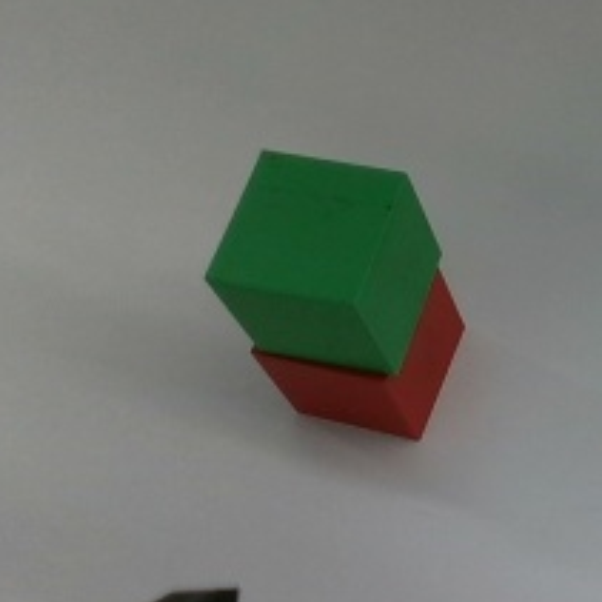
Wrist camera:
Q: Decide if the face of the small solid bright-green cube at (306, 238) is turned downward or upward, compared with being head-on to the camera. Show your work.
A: Normal (right, down, forward): [-0.28, -0.50, -0.82]
Result: up
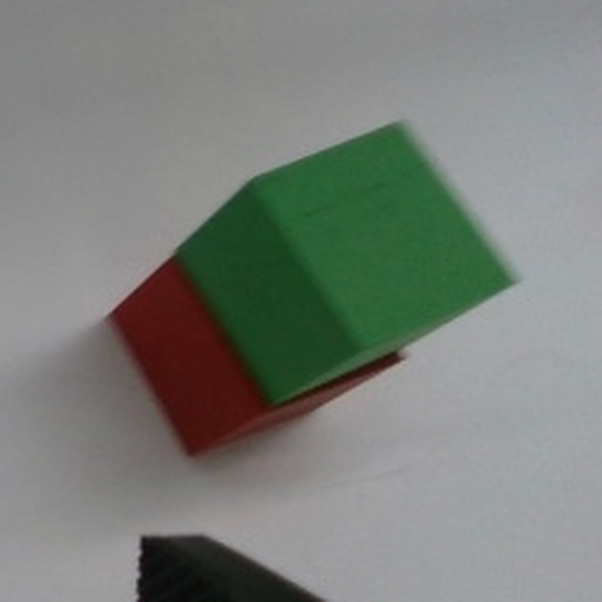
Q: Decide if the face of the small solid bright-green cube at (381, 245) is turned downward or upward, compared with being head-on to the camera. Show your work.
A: Normal (right, down, forward): [0.43, -0.29, -0.86]
Result: up
